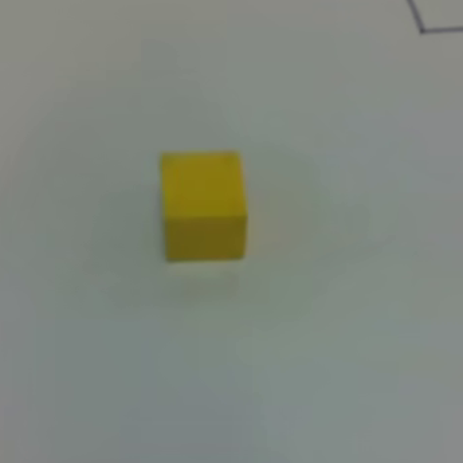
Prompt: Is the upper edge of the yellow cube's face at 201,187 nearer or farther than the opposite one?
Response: Farther.

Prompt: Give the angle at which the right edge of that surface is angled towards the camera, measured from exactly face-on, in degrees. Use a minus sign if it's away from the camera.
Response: -1

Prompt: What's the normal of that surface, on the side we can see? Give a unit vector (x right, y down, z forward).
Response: (0.05, -0.55, -0.84)

